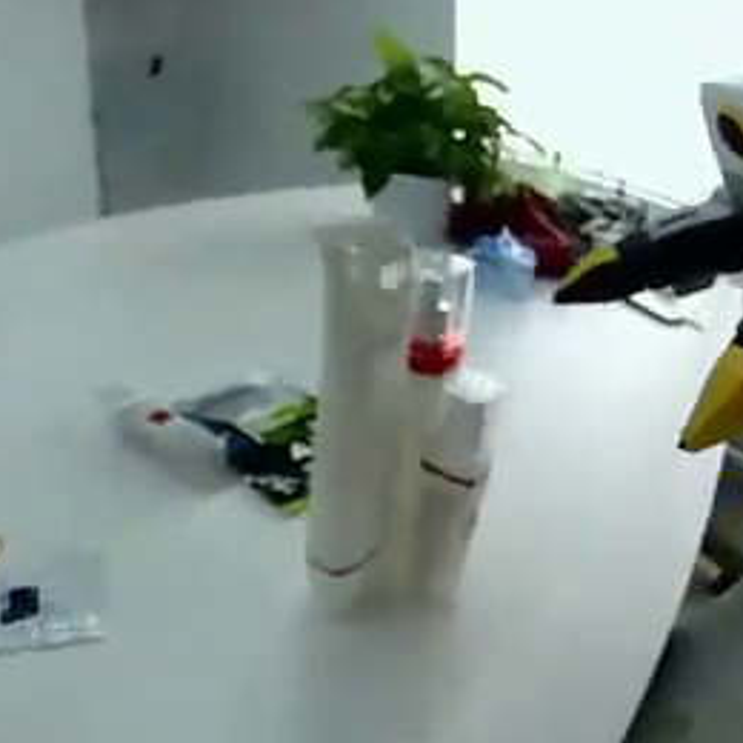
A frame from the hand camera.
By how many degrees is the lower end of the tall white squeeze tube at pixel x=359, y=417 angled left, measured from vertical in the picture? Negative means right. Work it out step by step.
Ends: lower x=335, y=613; upper x=372, y=221
Result: 5
